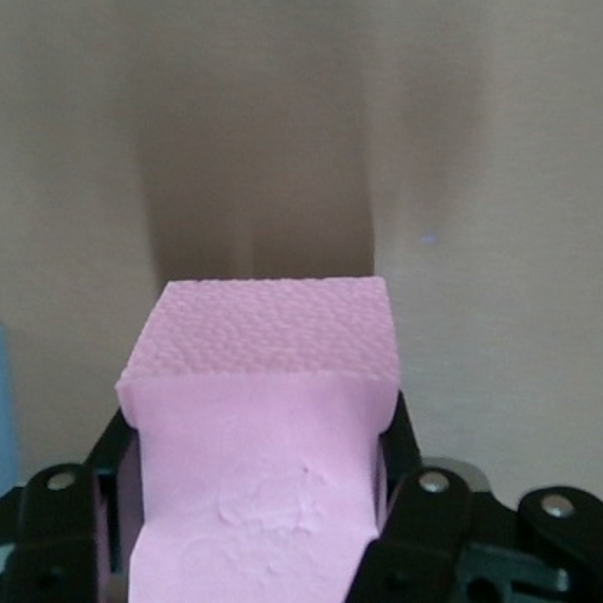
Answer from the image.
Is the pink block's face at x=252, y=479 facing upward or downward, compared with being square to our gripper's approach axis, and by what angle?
4° down
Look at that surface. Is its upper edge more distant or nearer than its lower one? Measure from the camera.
Nearer
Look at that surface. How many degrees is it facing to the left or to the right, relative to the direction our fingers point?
2° right
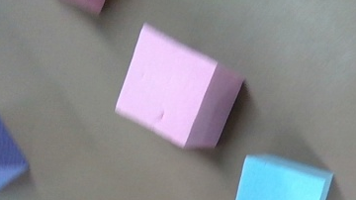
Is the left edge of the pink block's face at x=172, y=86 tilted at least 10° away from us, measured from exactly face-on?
Yes
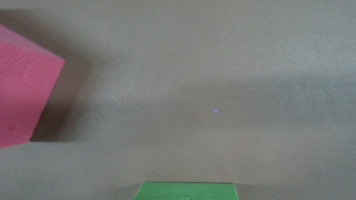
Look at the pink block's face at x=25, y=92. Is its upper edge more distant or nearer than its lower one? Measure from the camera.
Nearer
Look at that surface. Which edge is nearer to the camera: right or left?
Left
